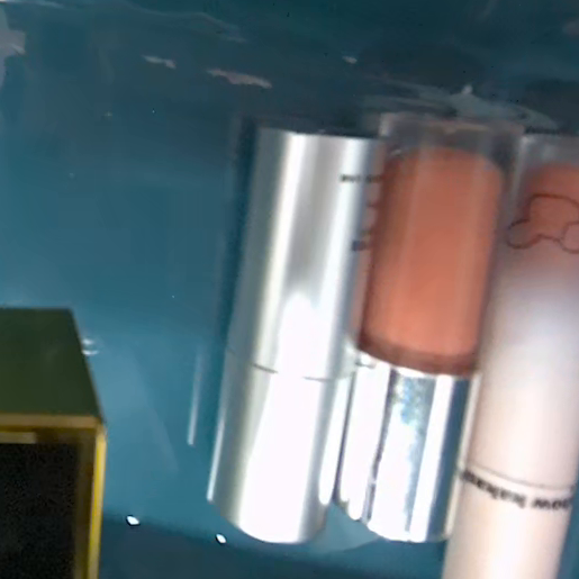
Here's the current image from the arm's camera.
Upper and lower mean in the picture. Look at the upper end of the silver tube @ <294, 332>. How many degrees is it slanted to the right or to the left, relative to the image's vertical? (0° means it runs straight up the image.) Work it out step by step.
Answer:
Ends: upper <326, 133>; lower <261, 539>
Result: 9° right
